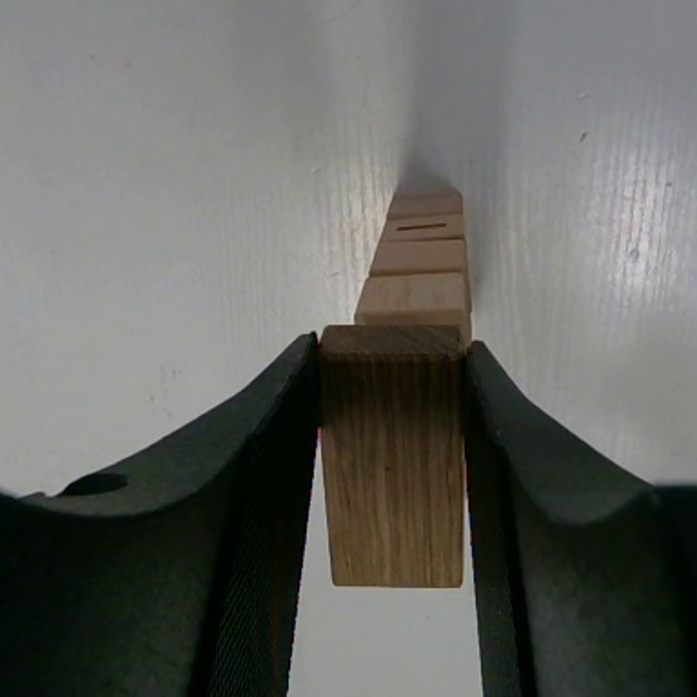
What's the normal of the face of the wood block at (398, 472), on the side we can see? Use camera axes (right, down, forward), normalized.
(-0.12, 0.46, -0.88)
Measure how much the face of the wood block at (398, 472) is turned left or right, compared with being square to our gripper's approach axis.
Left by 1°.
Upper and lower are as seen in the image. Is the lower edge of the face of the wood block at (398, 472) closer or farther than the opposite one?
Farther.
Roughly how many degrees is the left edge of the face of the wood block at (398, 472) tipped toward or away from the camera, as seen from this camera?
Away by 4°.
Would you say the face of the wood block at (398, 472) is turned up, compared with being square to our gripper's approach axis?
Yes.
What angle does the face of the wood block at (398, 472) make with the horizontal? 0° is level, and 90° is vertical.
2°.
